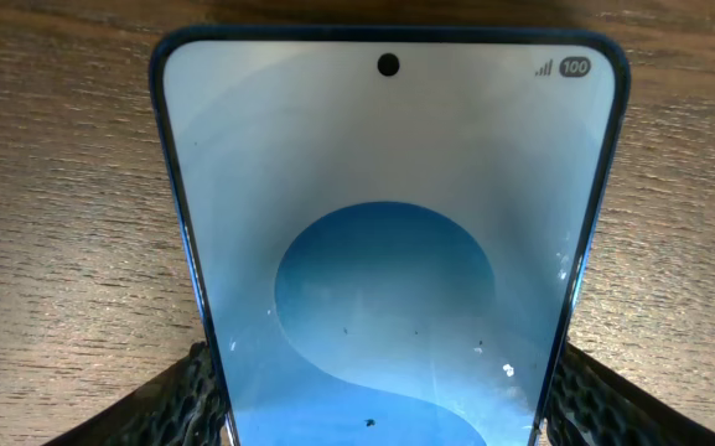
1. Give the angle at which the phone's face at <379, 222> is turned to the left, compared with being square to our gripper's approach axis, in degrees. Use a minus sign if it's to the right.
-1
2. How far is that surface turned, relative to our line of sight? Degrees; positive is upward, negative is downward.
-23
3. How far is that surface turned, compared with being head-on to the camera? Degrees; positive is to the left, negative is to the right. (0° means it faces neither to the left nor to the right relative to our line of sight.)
1
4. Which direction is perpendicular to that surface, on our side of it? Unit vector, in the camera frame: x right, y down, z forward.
[-0.06, 0.39, -0.92]
